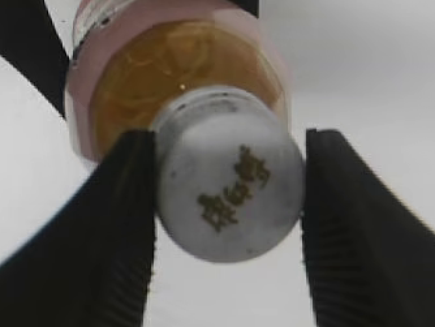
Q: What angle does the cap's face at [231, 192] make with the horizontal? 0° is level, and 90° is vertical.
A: 10°
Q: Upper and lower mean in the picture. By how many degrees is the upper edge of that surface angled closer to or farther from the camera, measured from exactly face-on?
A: 17° closer
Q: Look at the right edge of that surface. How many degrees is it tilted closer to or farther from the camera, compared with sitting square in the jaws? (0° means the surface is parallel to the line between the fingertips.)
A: 3° farther
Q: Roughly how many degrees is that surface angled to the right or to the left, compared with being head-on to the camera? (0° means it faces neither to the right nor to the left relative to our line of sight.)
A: 4° right
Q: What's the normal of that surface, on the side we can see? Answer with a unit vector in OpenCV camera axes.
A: (0.05, 0.25, -0.97)
